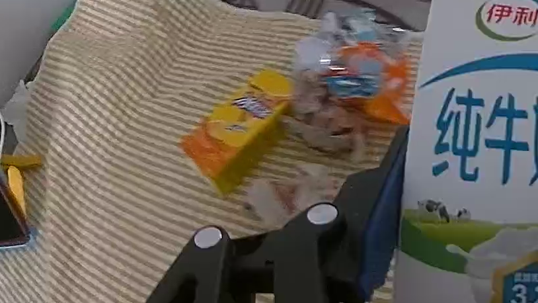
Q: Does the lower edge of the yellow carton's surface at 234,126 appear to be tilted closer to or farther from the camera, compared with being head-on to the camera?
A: Closer to the camera.
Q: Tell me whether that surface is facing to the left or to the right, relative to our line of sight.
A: To the left.
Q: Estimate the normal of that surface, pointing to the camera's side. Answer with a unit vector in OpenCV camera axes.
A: [-0.21, -0.56, -0.80]
